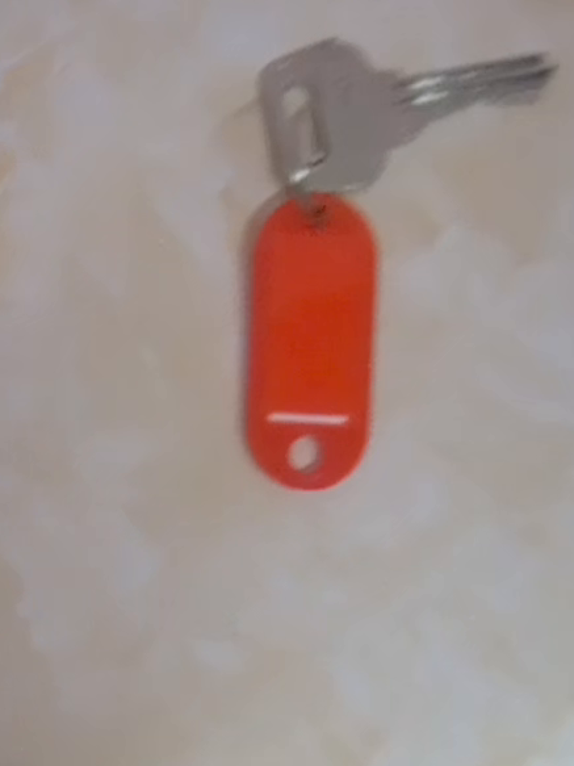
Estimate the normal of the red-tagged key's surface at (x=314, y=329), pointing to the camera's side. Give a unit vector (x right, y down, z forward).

x=0.23, y=-0.16, z=-0.96

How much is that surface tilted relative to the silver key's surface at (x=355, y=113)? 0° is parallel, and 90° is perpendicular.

3°

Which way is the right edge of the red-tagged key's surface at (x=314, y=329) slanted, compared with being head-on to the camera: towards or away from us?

Away from us

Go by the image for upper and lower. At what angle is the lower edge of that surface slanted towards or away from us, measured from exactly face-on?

Towards us by 13°

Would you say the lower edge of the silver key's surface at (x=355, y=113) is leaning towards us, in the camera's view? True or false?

True

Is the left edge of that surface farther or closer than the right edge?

Closer

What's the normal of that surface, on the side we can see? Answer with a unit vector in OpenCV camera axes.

x=0.24, y=-0.21, z=-0.95

